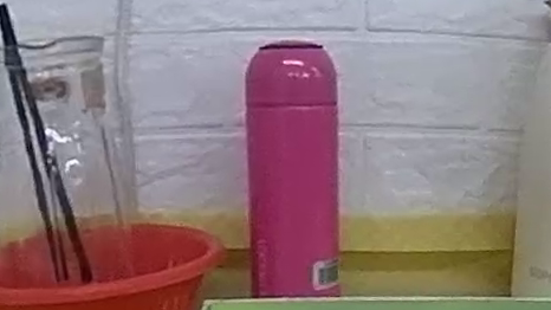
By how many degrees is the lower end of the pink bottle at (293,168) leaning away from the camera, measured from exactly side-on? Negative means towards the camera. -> 7
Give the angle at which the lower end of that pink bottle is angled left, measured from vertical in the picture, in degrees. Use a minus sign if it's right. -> -1
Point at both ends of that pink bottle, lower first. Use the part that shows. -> (295,296) and (291,41)
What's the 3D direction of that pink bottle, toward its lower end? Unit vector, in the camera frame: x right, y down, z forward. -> [0.03, 1.00, 0.10]
